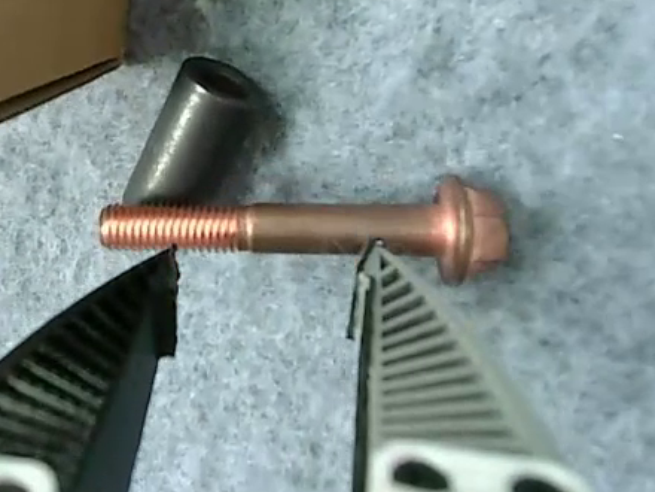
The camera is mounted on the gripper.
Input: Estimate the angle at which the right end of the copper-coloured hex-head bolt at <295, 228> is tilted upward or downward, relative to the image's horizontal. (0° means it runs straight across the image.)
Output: 0°
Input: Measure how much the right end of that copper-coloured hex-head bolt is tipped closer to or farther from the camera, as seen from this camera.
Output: 4° closer
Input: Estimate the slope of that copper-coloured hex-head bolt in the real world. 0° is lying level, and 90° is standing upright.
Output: 11°
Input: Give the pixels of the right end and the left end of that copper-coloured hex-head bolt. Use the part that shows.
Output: <508, 228> and <100, 229>
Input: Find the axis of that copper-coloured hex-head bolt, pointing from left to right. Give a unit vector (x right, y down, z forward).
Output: (1.00, -0.01, -0.02)
